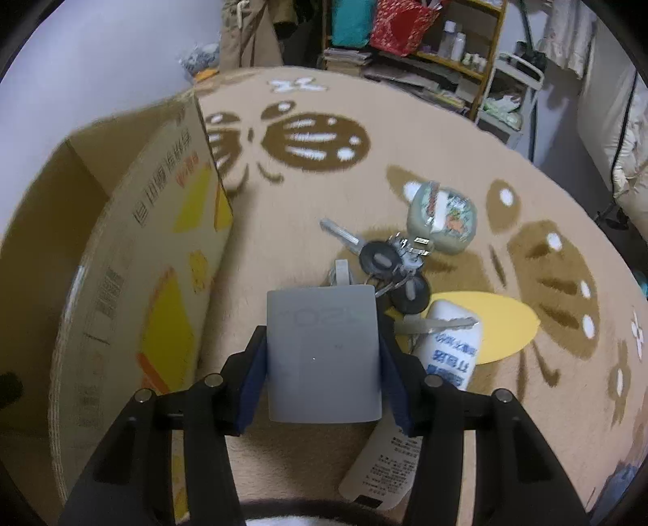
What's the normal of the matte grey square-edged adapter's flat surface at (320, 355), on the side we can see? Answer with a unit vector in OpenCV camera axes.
x=-0.19, y=-0.32, z=-0.93

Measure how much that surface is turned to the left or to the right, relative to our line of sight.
To the left by 12 degrees

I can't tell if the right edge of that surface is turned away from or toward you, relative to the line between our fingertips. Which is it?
Toward me

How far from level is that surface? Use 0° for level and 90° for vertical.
15 degrees

